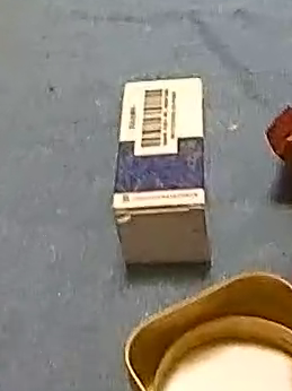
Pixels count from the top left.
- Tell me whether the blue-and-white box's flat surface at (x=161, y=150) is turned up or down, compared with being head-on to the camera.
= Up.
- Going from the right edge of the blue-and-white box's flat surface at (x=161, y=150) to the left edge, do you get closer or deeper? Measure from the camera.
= Deeper.
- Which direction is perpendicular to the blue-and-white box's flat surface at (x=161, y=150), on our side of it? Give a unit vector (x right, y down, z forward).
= [-0.13, -0.67, -0.74]
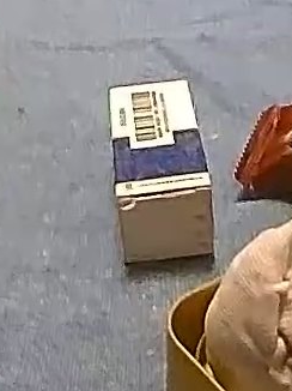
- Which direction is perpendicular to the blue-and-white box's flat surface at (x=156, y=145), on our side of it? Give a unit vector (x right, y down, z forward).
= [-0.08, -0.77, -0.64]
